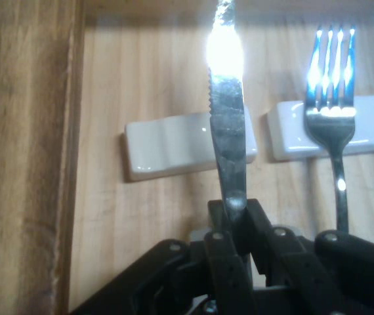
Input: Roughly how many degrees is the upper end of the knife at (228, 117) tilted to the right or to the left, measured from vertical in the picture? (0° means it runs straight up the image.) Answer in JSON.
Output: {"direction": "left", "degrees": 4}
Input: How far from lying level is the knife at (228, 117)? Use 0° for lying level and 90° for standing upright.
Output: 20 degrees
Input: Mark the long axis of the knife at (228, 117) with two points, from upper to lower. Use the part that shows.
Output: (220, 0) and (235, 228)
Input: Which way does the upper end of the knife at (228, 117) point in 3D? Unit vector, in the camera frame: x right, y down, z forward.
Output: x=-0.07, y=-0.99, z=-0.07
